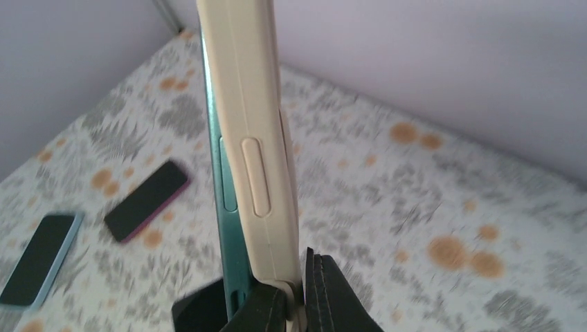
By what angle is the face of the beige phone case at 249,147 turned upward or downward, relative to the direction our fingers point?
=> Upward by 4 deg.
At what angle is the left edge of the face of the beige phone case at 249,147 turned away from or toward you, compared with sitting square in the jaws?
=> Toward me by 7 deg.
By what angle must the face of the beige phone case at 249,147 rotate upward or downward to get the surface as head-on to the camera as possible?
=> Turn it upward by 17 deg.
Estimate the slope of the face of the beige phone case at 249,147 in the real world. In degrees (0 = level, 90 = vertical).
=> 56 deg.
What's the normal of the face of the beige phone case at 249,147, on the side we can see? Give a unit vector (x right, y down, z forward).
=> (0.10, 0.36, -0.93)
